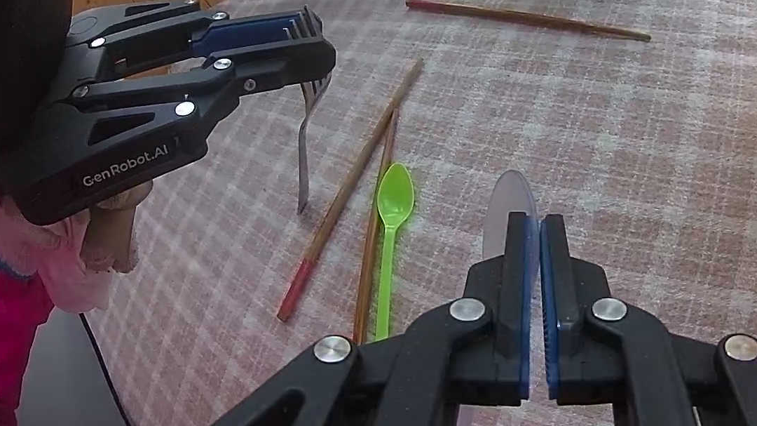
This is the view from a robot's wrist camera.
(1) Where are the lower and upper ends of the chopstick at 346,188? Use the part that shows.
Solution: 281,321 and 421,59
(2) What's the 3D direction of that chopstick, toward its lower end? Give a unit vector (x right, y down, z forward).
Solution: x=-0.46, y=0.88, z=-0.13
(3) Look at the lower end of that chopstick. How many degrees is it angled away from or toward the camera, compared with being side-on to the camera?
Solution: 10° toward
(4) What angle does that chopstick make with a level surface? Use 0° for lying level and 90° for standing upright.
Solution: 0°
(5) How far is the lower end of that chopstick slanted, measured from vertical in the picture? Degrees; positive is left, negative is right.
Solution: 28
